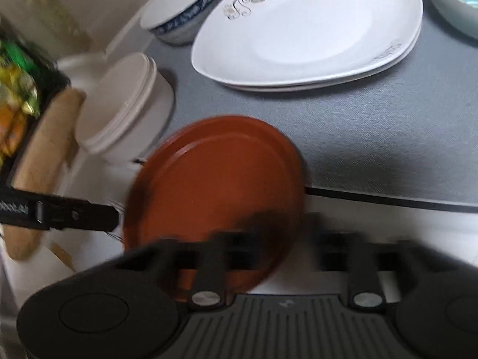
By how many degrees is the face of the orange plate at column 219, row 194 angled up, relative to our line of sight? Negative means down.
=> 24
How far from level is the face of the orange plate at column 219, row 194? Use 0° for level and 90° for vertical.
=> 1 deg
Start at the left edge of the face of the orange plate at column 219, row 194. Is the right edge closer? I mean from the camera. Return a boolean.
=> true
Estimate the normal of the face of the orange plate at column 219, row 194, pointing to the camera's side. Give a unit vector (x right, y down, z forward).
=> [-0.47, -0.39, -0.79]
